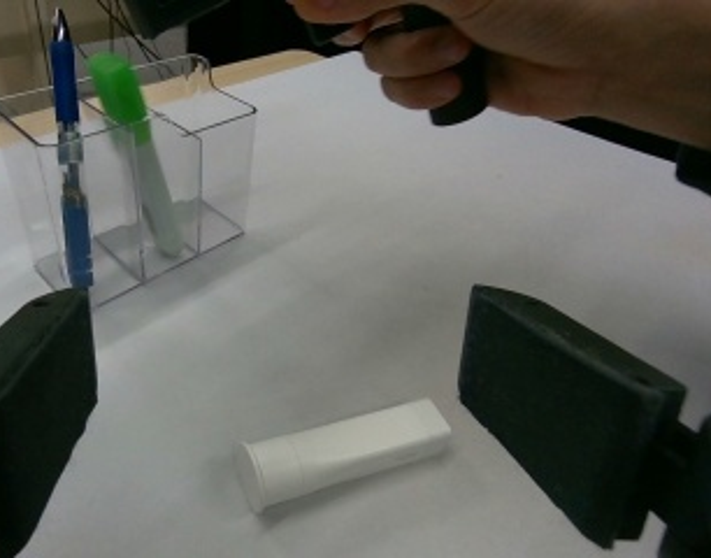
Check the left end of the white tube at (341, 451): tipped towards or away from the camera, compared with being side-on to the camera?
towards the camera
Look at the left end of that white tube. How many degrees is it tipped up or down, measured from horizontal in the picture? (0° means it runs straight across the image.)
down by 16°
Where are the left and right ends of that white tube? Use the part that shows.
(240, 480) and (446, 421)
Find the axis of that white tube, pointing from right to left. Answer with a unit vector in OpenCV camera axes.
[-0.84, 0.14, -0.52]
